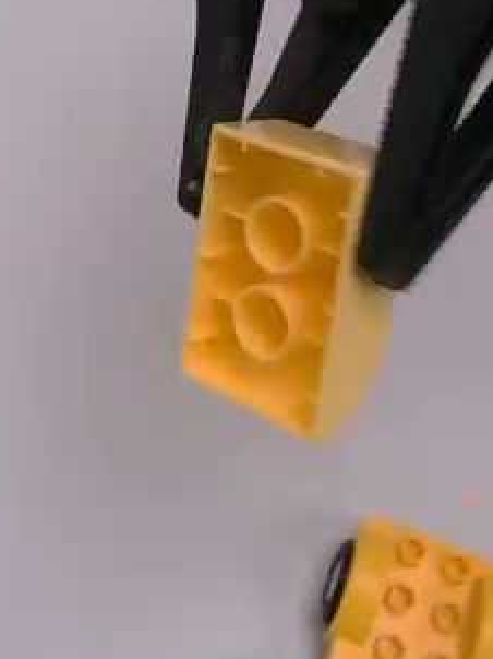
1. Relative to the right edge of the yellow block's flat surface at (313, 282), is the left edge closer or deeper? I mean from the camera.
deeper
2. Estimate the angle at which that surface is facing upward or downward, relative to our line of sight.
10 degrees downward
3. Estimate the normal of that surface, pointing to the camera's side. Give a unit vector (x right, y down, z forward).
[-0.62, 0.18, -0.77]
